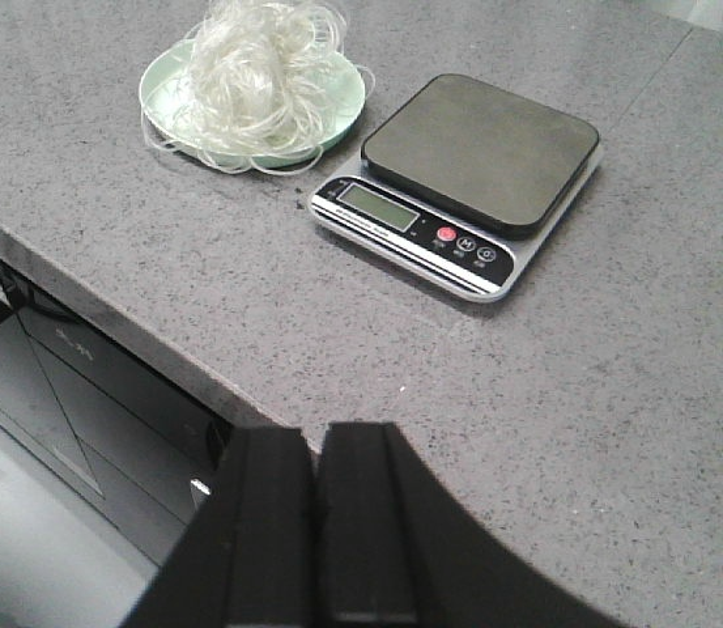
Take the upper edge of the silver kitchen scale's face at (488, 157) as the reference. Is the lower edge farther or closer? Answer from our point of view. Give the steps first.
Normal (right, down, forward): (0.11, -0.62, -0.78)
Result: Closer
